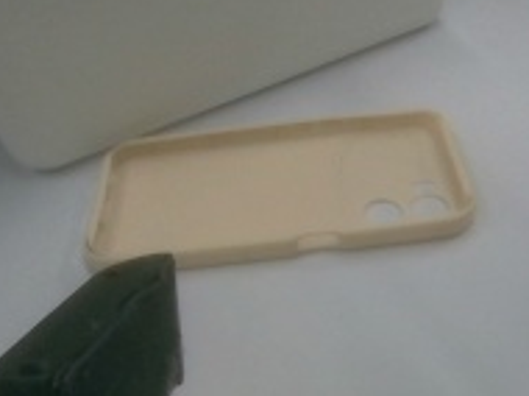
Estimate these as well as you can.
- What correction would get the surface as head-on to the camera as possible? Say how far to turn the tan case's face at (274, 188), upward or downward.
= Turn it 47 deg down.
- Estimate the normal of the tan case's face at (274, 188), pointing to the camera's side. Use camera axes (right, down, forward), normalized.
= [-0.14, -0.71, -0.69]
